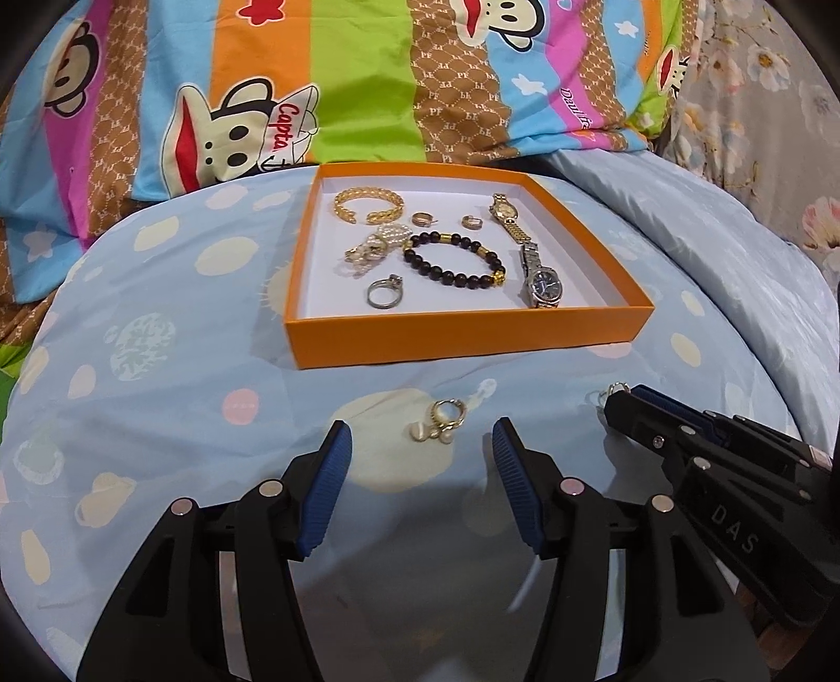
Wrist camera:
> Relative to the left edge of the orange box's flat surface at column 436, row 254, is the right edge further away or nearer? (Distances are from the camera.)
Further away.
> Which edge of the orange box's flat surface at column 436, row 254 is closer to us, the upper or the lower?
Lower.
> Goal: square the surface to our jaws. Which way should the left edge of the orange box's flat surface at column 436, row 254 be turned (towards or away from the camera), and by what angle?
Turn it away from the camera by 6°.
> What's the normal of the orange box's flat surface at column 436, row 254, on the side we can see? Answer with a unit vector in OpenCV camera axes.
x=0.12, y=-0.64, z=-0.76
